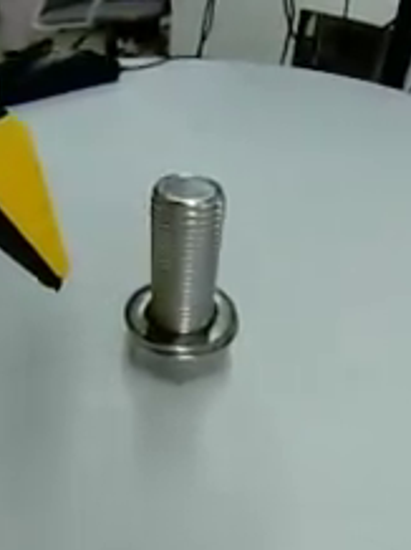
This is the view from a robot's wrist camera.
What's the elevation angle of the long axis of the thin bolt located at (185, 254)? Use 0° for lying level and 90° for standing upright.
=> 88 degrees.
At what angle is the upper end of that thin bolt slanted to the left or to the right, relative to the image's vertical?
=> 1 degree right.
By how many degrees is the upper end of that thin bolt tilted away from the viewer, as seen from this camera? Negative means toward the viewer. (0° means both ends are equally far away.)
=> -37
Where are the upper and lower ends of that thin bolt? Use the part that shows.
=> (186, 175) and (184, 333)
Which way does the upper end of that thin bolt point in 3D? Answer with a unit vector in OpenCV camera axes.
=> (0.05, -0.78, -0.62)
